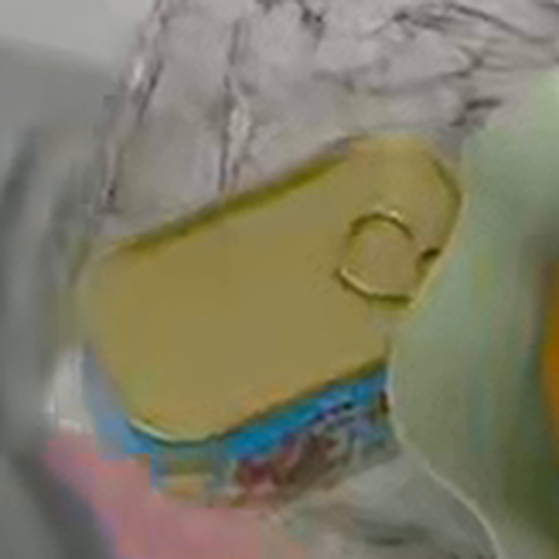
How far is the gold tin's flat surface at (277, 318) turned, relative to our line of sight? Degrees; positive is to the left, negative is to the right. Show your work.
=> Normal (right, down, forward): x=-0.01, y=-0.49, z=-0.87
Result: 1
